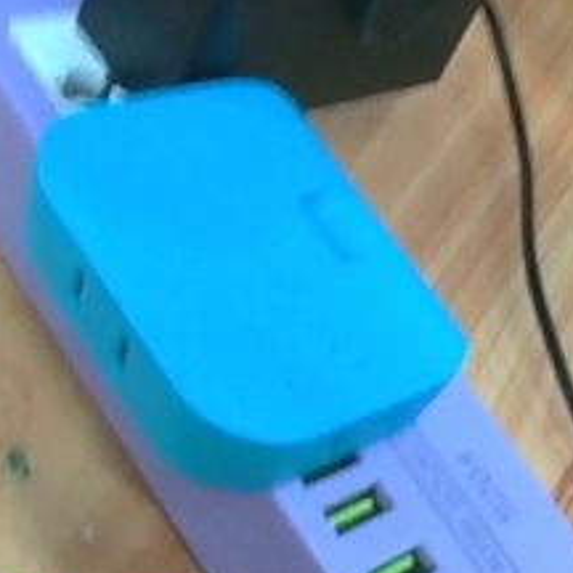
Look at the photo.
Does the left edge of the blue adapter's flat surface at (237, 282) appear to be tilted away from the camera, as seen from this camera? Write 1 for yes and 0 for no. 0
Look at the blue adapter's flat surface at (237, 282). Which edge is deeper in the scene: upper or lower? Upper.
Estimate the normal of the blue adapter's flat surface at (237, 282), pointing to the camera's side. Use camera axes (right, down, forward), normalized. [0.31, -0.58, -0.75]
